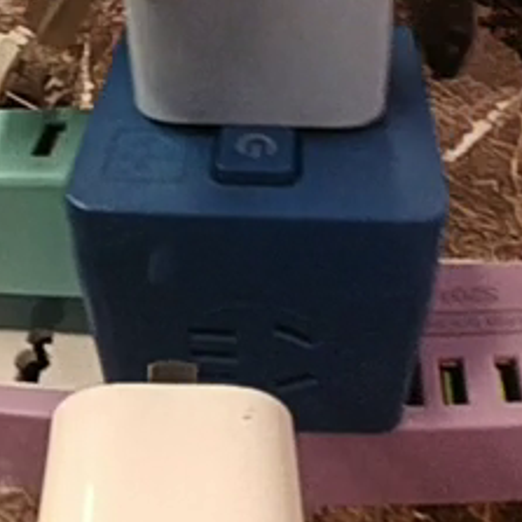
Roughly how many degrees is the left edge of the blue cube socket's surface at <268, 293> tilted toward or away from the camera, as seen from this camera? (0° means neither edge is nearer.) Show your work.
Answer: Normal (right, down, forward): (-0.07, 0.71, -0.70)
Result: away by 5°
